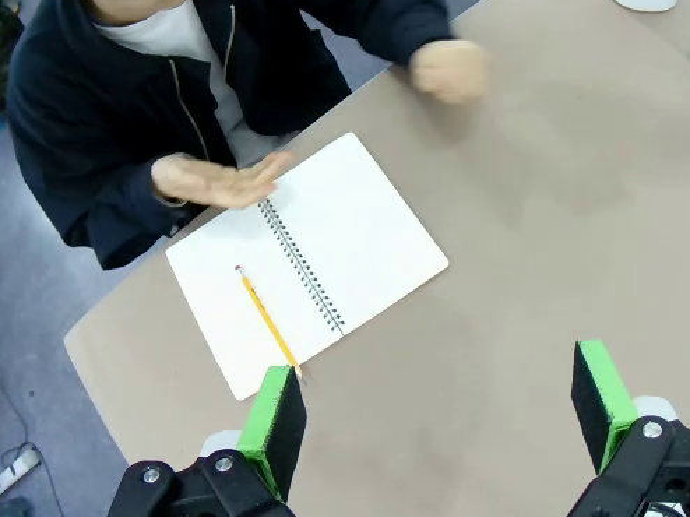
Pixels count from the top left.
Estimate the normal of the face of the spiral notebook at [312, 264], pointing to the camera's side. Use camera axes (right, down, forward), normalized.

x=-0.17, y=-0.26, z=-0.95

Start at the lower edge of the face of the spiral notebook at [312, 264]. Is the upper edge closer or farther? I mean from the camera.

Farther

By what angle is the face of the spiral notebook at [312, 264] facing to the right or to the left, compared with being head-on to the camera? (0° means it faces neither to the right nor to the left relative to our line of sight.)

Left by 14°

